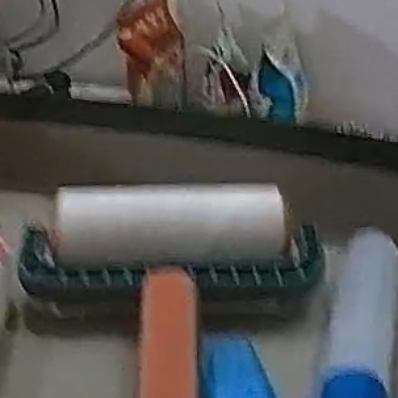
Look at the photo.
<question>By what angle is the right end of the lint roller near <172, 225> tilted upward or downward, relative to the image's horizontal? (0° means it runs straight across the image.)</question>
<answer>0°</answer>
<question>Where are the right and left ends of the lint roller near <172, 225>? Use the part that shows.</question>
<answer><292, 225> and <51, 226></answer>
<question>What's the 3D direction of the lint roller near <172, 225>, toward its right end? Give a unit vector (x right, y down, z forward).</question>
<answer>[1.00, 0.00, 0.01]</answer>
